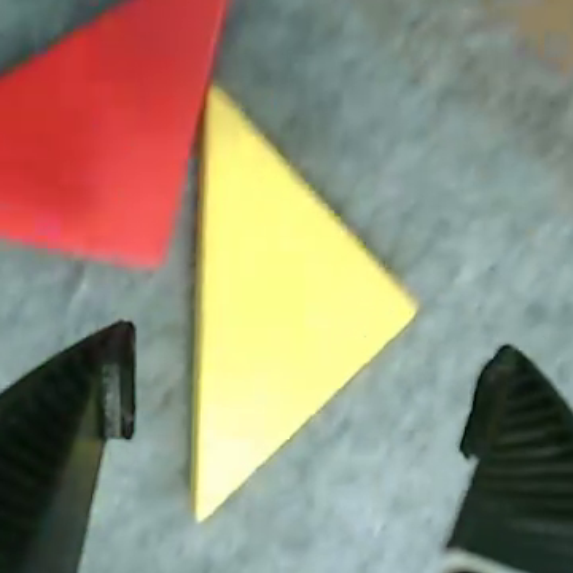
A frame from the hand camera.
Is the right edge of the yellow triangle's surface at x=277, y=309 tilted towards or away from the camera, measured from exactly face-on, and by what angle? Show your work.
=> Normal (right, down, forward): x=0.31, y=0.29, z=-0.90
Result: 19 degrees away
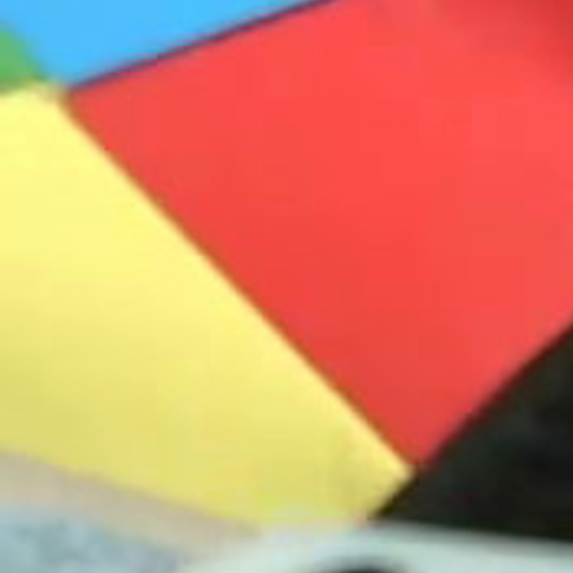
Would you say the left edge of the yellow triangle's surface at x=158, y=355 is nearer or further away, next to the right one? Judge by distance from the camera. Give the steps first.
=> Normal (right, down, forward): x=-0.43, y=0.72, z=-0.55
Result: Further away
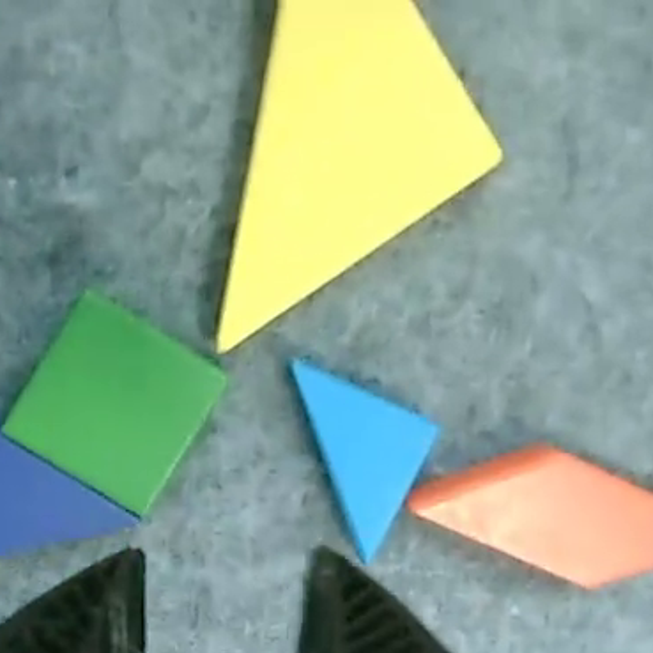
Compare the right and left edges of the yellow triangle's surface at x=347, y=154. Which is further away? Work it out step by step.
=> Normal (right, down, forward): x=0.20, y=0.05, z=-0.98
Result: Right
